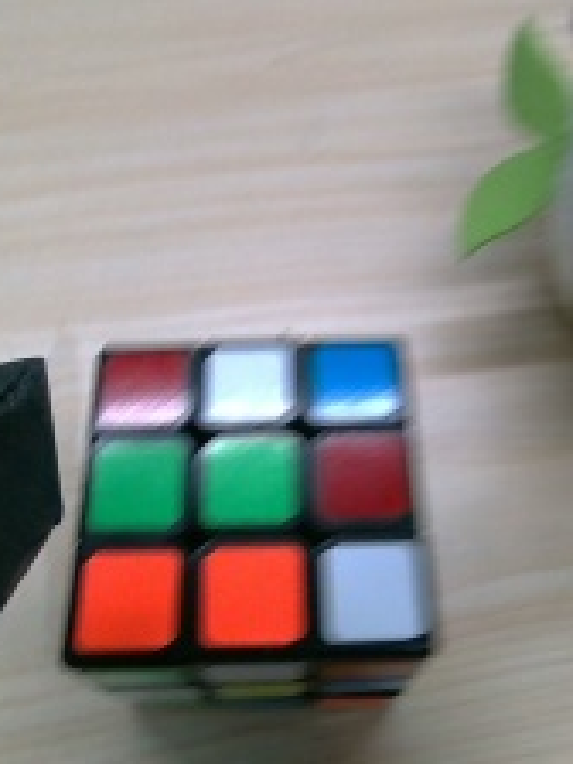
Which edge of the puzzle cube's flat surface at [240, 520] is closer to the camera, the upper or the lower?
Lower.
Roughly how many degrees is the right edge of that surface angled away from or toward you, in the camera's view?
Toward by 5 degrees.
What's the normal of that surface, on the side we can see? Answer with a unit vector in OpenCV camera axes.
[-0.03, -0.49, -0.87]
